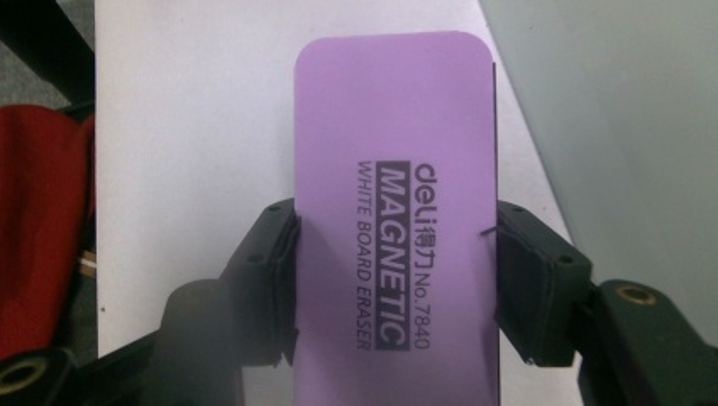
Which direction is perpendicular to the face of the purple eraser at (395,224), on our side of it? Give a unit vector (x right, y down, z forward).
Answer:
x=-0.10, y=-0.03, z=-0.99
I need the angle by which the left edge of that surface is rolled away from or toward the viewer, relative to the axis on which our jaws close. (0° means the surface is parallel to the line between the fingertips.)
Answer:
Away by 6 degrees.
